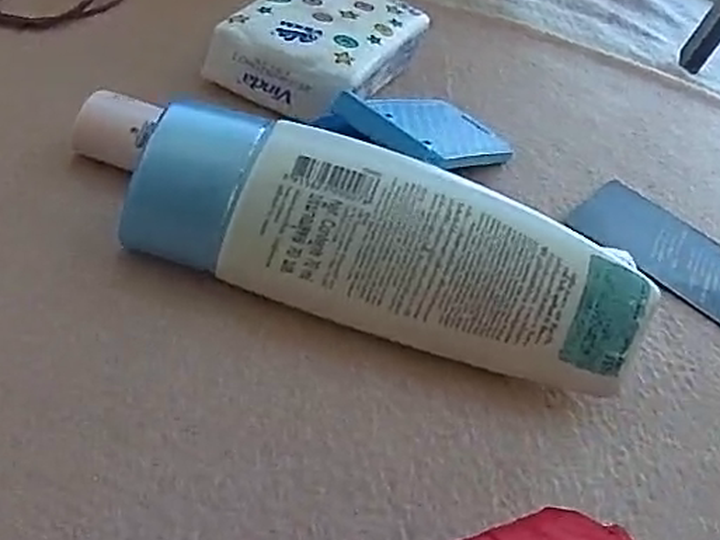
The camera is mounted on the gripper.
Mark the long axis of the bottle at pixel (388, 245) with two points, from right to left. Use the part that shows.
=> (637, 345) and (134, 166)
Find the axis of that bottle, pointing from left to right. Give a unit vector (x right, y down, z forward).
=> x=0.94, y=0.35, z=0.04
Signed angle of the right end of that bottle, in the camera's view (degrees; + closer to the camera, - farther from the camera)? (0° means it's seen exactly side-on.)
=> -3
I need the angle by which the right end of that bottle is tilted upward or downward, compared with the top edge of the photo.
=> 20 deg down
